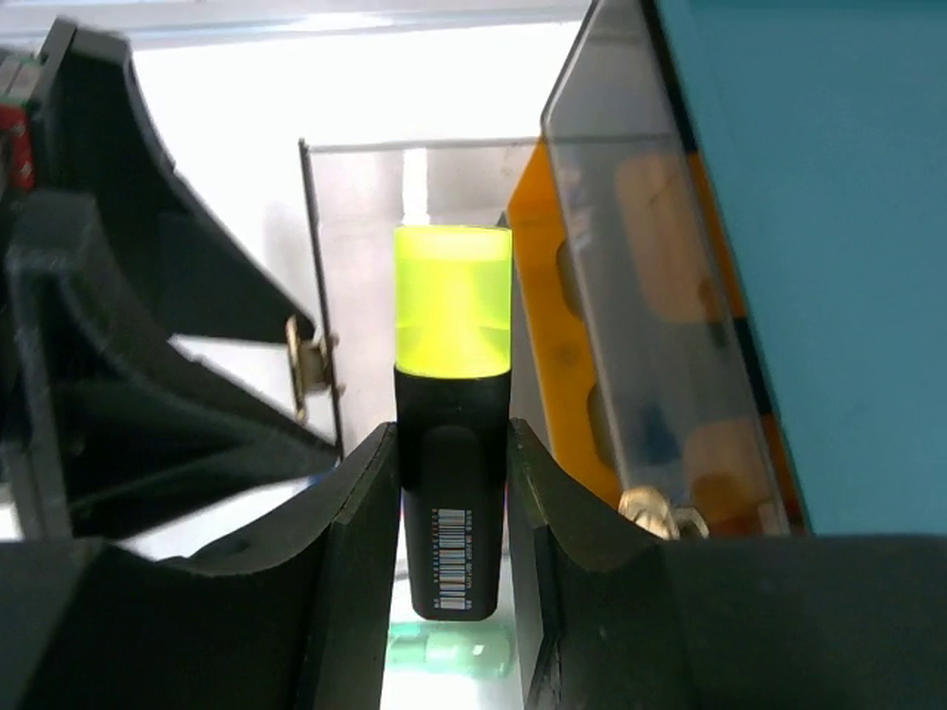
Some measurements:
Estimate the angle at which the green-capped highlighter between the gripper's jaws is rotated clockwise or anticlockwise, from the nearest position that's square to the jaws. clockwise by 2 degrees
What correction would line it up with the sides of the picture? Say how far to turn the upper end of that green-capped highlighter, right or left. turn it left by 1 degree
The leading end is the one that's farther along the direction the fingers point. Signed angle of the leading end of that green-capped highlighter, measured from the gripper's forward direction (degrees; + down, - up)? -59
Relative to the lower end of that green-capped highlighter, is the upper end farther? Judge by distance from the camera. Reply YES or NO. NO
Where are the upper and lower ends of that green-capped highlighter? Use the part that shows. (x=455, y=227) and (x=451, y=620)
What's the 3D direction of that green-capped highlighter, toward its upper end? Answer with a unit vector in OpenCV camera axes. (0.02, -0.94, -0.33)
